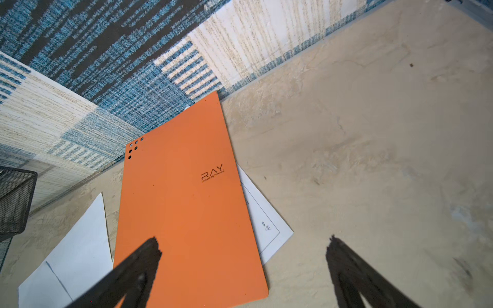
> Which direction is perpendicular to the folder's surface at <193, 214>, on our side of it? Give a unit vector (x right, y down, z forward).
(-0.42, -0.36, -0.83)
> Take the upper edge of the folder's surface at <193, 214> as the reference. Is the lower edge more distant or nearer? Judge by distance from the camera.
nearer
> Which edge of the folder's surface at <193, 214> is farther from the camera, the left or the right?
the left edge
